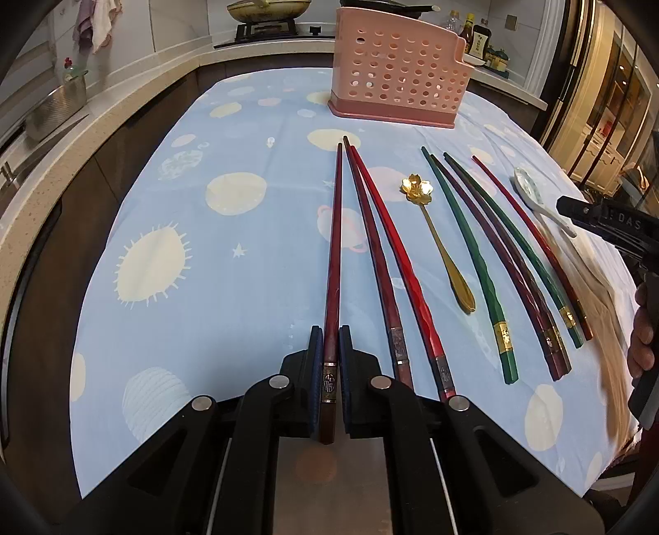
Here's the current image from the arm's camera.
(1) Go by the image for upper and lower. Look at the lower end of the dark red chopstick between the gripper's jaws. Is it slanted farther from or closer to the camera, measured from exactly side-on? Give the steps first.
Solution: Ends: lower 325,443; upper 339,143
Axis, upper to lower (right, down, forward): (-0.05, 0.82, -0.56)
Result: Closer to the camera
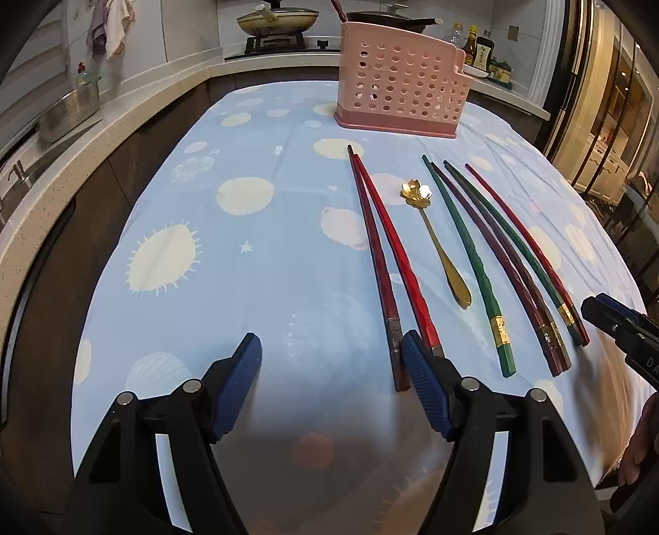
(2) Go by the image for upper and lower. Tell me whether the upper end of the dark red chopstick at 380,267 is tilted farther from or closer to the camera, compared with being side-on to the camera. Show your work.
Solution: Ends: upper 348,145; lower 403,391
Axis, lower to upper (right, down, forward): (-0.06, -0.80, 0.60)
Result: Farther from the camera
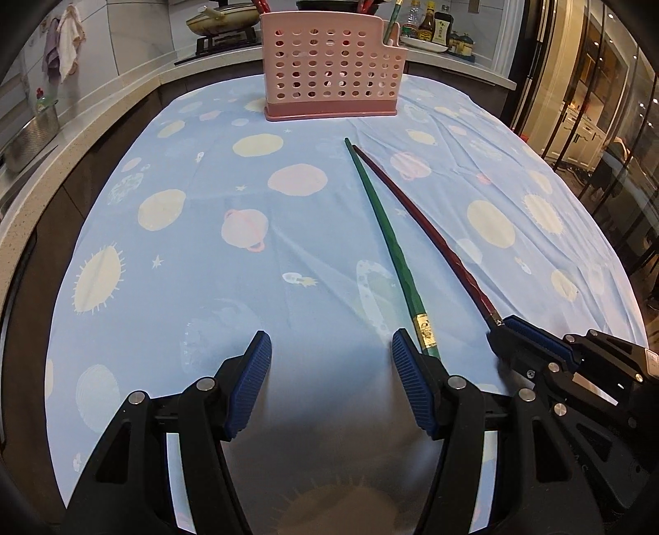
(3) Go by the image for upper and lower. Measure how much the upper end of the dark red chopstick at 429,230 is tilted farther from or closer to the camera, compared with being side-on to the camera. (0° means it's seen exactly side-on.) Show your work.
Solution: Ends: upper 353,145; lower 494,322
Axis, lower to upper (right, down, forward): (-0.40, -0.77, 0.49)
Result: Farther from the camera by 29°
